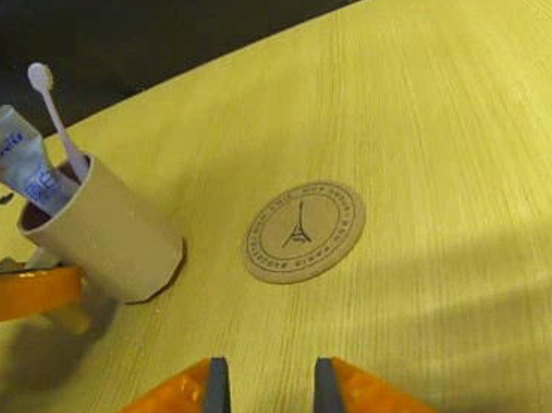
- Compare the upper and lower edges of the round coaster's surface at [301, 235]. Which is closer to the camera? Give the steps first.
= Normal (right, down, forward): (-0.47, -0.64, -0.60)
Result: lower
